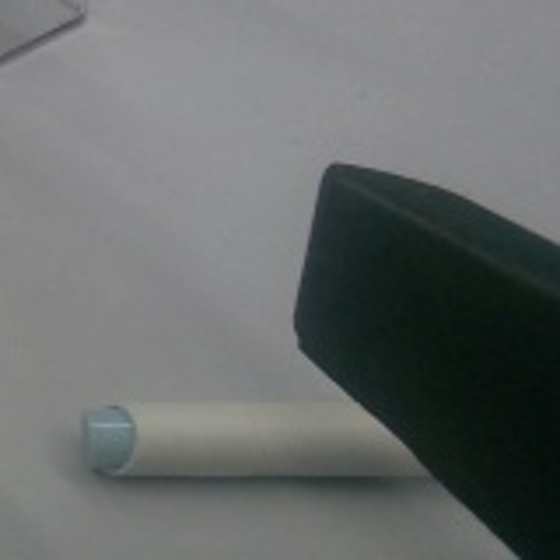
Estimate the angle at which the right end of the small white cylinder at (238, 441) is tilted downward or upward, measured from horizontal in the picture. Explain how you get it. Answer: Ends: right (415, 438); left (87, 443)
Result: Up by 1°.
